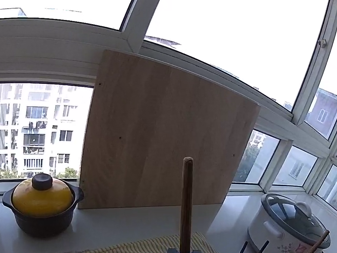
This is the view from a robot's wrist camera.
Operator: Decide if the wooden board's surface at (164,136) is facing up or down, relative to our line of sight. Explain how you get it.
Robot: Normal (right, down, forward): (0.46, 0.25, -0.85)
Result: down
